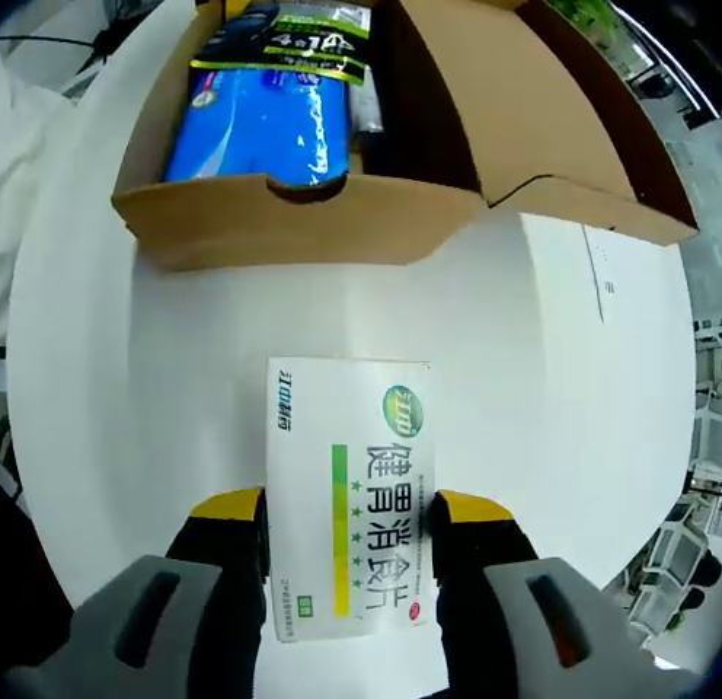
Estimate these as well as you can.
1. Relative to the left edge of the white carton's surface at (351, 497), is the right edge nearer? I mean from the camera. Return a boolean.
False
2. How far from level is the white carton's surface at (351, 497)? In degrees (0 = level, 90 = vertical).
12°.
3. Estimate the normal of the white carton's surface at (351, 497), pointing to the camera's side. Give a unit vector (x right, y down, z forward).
(0.21, -0.27, -0.94)
